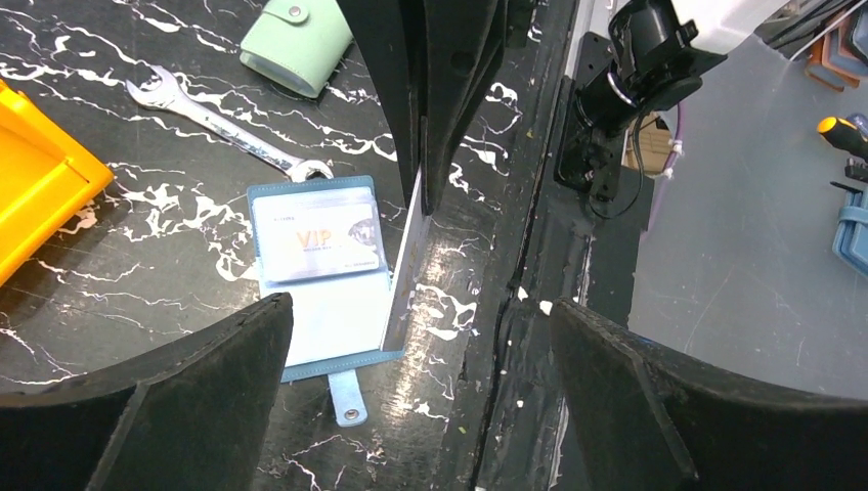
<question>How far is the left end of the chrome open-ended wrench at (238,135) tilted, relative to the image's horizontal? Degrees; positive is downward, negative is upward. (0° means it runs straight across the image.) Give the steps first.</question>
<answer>Ends: left (129,73); right (327,187)
Result: -30</answer>
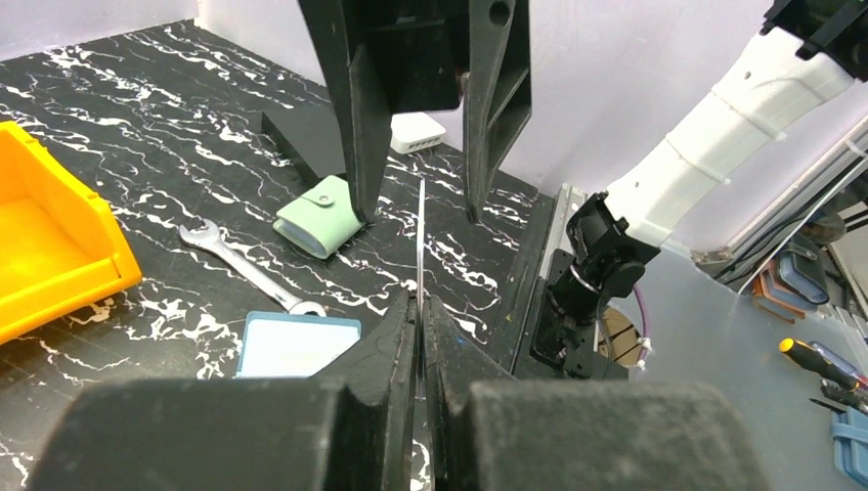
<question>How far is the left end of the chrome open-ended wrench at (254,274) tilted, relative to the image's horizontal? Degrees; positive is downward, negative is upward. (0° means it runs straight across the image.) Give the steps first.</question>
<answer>Ends: left (185,221); right (318,324)
Result: -38</answer>
